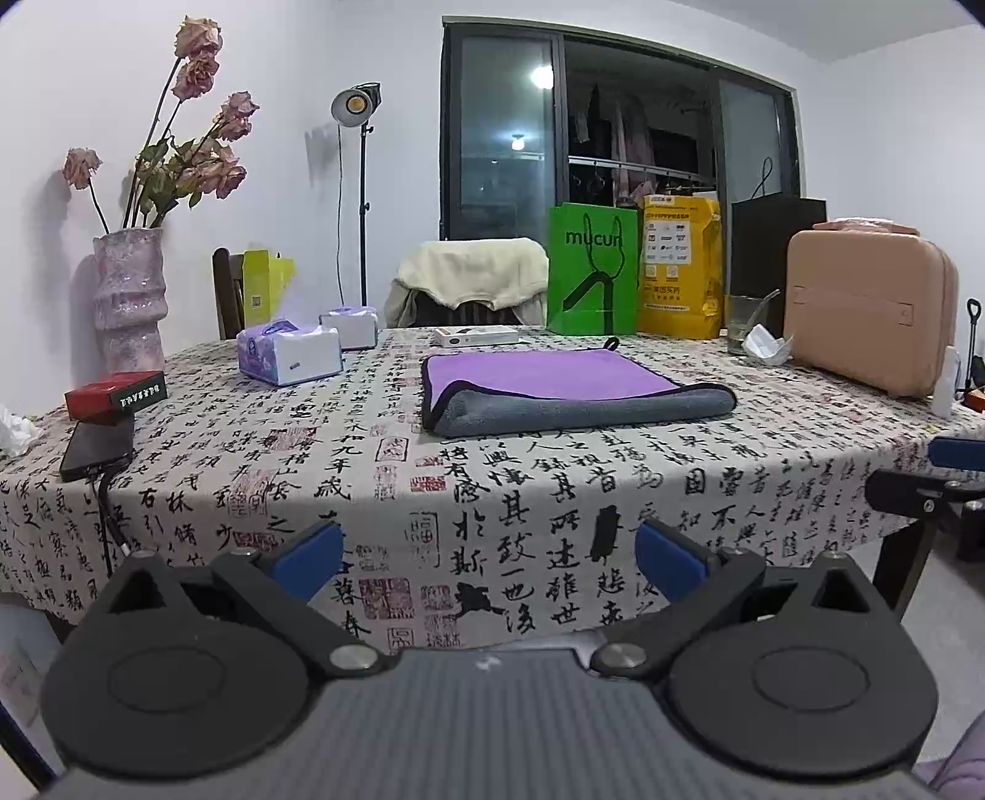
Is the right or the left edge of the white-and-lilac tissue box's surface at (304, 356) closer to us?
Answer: the left edge
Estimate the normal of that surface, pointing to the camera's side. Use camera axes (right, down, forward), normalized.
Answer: [0.77, 0.18, -0.61]
